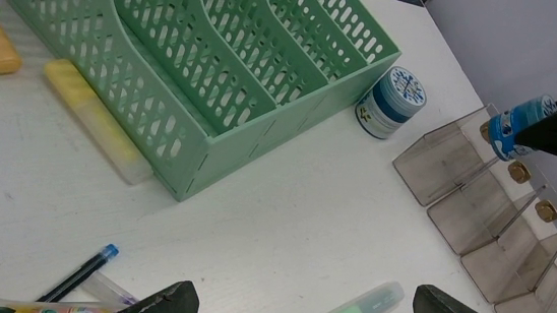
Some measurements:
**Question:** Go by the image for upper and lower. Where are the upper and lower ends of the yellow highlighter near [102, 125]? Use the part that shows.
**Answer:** [52, 61] and [144, 180]

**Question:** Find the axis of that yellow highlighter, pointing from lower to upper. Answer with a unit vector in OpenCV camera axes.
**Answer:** [-0.58, -0.80, 0.12]

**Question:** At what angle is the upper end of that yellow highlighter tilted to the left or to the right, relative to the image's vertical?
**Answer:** 37 deg left

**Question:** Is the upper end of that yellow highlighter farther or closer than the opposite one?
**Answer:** farther

